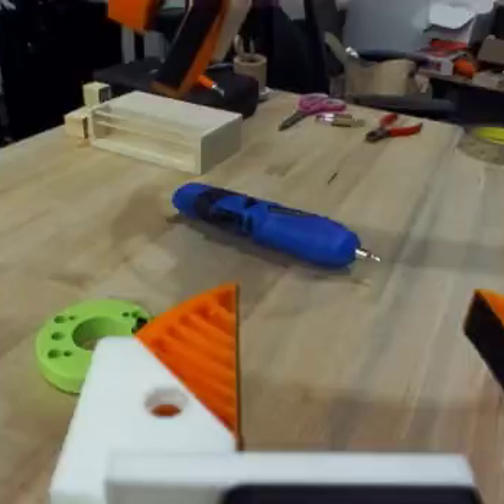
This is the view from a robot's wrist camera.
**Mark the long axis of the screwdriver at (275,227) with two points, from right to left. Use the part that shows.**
(378,261) and (174,193)

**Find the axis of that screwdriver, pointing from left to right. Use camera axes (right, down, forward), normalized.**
x=0.85, y=0.31, z=-0.42

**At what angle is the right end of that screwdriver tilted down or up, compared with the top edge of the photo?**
down by 18°

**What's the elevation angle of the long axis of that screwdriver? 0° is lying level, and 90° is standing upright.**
1°

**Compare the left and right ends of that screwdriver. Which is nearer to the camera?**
right

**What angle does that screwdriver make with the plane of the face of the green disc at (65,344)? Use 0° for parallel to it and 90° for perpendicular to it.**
2°

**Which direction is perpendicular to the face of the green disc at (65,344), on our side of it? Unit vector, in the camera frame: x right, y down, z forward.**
x=0.07, y=-0.84, z=-0.53

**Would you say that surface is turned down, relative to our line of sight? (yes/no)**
no

